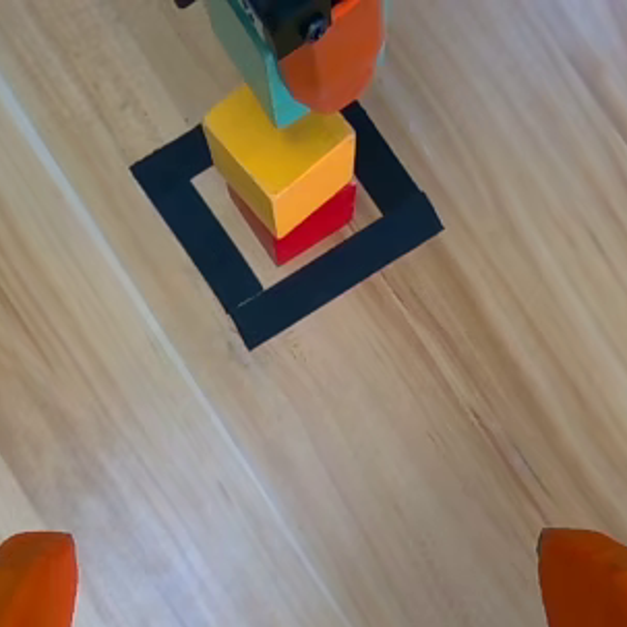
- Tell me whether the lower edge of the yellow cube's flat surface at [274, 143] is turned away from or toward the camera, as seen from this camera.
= toward
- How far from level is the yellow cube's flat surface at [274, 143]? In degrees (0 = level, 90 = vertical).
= 1°
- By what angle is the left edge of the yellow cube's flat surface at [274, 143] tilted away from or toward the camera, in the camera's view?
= away by 4°
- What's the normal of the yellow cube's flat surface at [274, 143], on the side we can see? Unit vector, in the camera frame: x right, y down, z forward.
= x=-0.02, y=-0.29, z=-0.96
